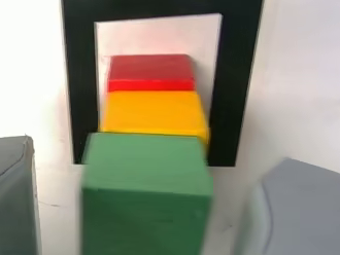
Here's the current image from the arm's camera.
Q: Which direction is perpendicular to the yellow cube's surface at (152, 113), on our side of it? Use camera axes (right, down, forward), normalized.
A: [0.09, -0.89, -0.44]
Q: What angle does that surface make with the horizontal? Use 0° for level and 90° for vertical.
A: 90 degrees
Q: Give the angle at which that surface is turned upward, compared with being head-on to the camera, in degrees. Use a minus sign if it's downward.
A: 66
